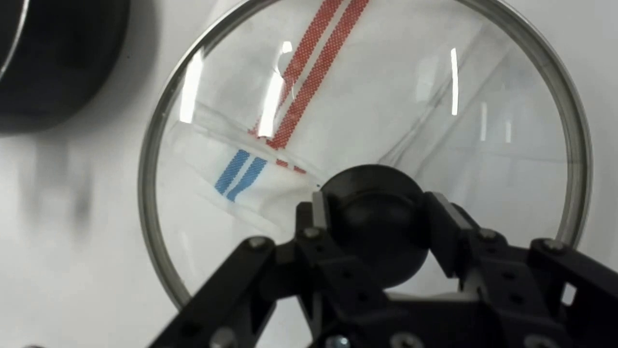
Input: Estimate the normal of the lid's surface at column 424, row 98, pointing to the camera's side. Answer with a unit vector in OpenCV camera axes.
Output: [-0.01, 0.21, -0.98]
